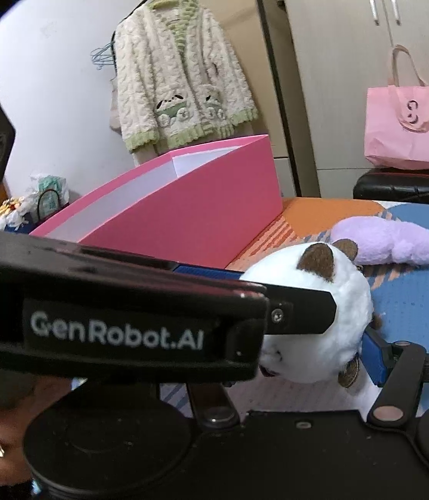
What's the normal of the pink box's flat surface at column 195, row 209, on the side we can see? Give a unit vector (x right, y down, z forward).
x=0.74, y=0.09, z=-0.67
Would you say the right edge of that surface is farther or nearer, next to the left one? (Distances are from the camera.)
Farther.
